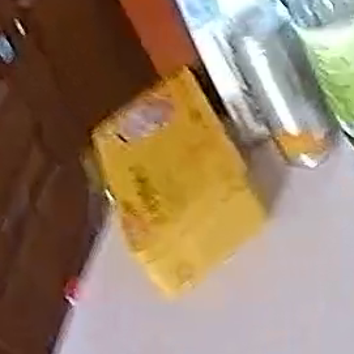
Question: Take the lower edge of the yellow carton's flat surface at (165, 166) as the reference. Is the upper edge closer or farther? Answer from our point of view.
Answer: farther

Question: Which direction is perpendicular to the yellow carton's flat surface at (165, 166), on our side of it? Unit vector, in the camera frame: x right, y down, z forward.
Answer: (-0.50, -0.67, -0.54)

